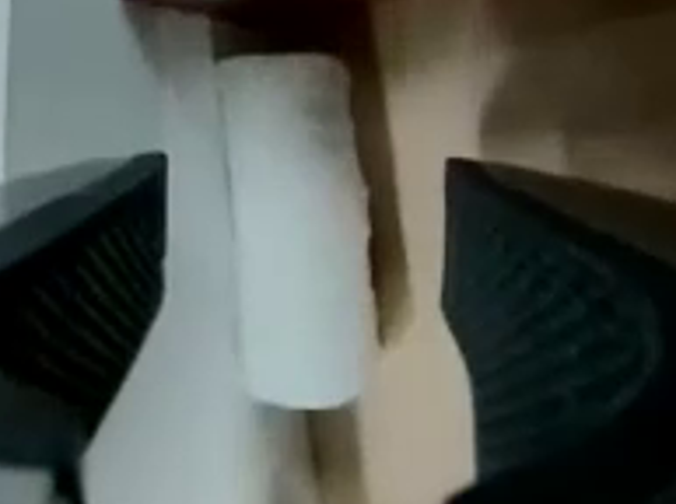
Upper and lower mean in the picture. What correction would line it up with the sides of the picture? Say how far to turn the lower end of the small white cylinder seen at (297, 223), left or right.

turn it left by 5°

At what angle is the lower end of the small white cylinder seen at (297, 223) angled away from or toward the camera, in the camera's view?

away from the camera by 14°

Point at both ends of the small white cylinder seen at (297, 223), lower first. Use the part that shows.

(315, 411) and (283, 51)

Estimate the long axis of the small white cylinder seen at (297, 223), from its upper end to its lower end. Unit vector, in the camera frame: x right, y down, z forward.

(0.09, 0.96, 0.28)

